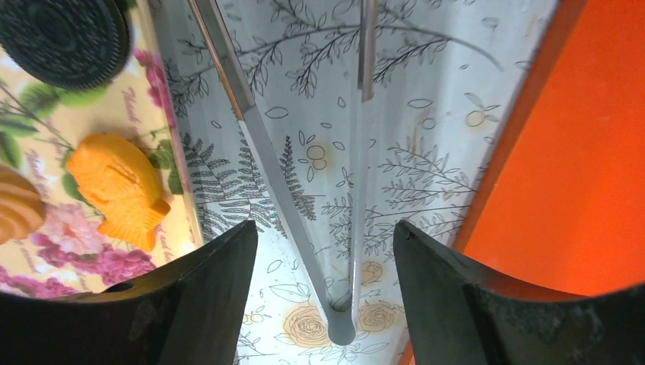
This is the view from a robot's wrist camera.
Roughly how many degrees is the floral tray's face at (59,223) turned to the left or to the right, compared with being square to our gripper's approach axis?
2 degrees right
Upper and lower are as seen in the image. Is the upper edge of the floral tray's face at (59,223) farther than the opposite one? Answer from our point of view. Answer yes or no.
No
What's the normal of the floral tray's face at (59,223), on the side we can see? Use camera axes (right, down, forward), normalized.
x=0.02, y=0.44, z=-0.90
